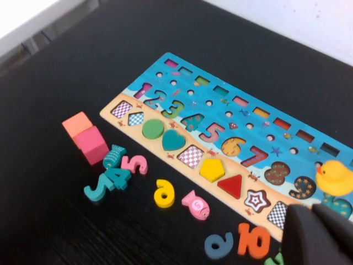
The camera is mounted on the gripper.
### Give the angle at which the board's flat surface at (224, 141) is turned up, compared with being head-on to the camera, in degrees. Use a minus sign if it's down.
33

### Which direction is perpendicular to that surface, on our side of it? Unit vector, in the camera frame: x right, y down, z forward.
(-0.06, -0.56, -0.83)

